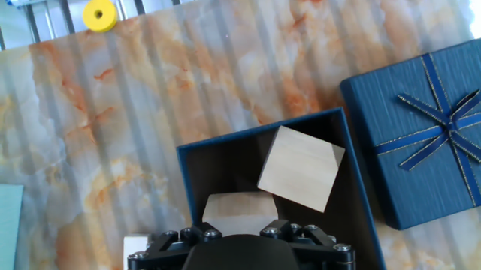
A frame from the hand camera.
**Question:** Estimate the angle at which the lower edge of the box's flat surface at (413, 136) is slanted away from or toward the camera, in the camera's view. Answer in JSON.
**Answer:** {"direction": "toward", "degrees": 3}

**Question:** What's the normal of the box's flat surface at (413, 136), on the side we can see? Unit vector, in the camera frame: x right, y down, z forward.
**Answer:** x=-0.05, y=-0.05, z=-1.00

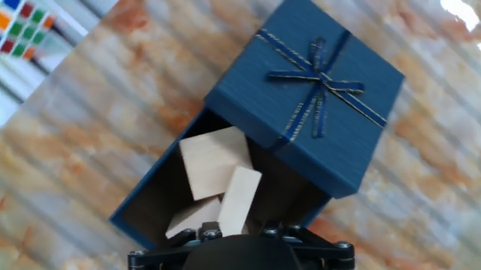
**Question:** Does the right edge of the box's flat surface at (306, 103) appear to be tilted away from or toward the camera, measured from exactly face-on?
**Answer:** Away.

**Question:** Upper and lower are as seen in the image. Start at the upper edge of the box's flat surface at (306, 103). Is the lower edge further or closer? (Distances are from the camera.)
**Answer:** Closer.

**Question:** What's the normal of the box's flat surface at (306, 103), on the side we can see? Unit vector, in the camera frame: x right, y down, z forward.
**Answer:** x=0.31, y=-0.31, z=-0.90

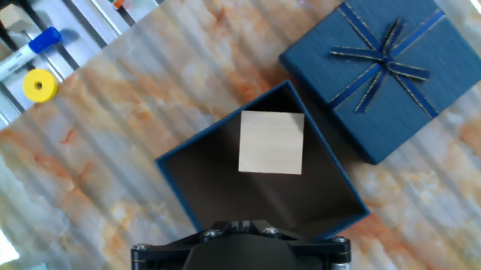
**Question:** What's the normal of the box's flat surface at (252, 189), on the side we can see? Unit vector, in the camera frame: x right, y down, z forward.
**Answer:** x=-0.04, y=0.06, z=-1.00

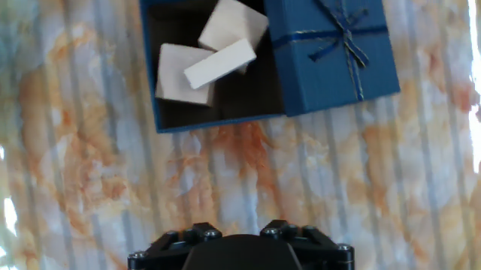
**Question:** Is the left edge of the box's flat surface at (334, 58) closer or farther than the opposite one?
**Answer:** Closer.

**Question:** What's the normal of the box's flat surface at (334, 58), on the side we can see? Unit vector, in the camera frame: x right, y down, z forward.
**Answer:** x=0.43, y=-0.07, z=-0.90

